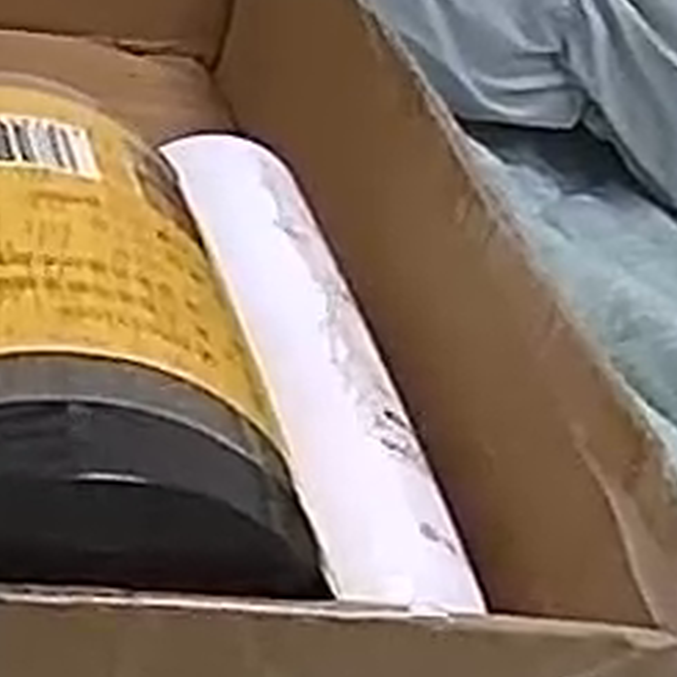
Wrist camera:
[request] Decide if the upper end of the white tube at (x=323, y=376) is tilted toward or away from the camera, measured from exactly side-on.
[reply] Away.
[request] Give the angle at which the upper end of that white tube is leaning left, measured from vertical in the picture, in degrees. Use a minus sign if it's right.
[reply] 22
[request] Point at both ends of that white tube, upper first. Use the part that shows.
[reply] (x=211, y=122) and (x=421, y=637)
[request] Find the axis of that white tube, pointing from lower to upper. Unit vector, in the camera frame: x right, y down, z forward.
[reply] [-0.24, -0.54, 0.81]
